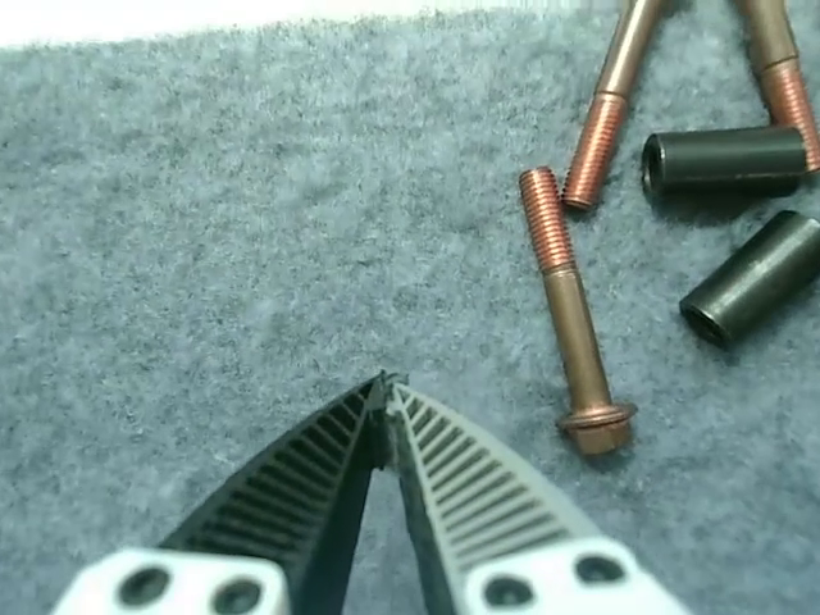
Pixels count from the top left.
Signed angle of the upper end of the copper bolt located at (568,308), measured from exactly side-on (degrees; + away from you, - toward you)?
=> 5
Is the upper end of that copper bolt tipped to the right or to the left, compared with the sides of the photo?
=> to the left
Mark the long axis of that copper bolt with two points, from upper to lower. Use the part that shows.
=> (534,168) and (603,452)
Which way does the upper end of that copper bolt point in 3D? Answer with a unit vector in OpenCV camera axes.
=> x=-0.19, y=-0.97, z=0.15
